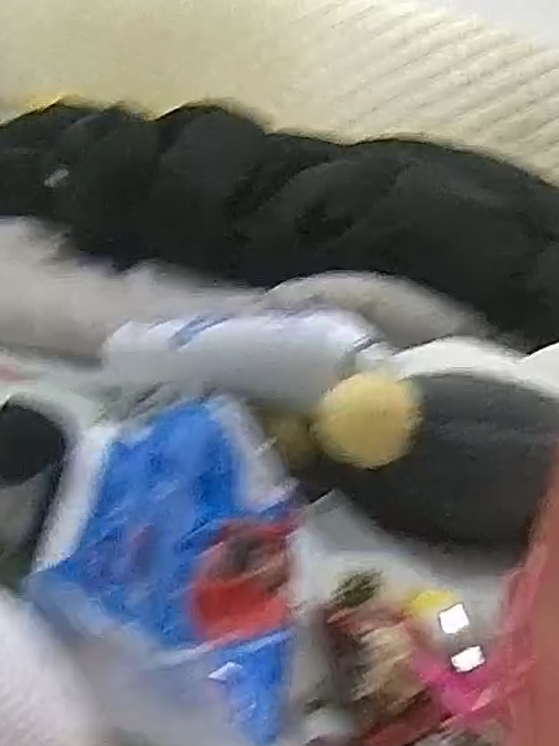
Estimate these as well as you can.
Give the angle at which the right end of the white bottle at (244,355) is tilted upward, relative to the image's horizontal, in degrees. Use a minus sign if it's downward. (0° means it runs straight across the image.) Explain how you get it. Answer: Ends: right (387,356); left (102,360)
Result: 1
